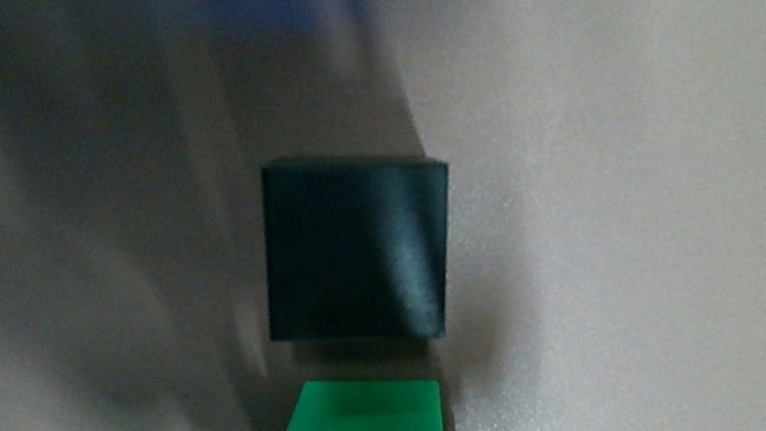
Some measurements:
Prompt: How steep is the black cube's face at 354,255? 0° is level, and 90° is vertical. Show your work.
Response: Normal (right, down, forward): (0.03, 0.16, -0.99)
Up: (0.04, 0.13, -0.99)
Result: 2 degrees.

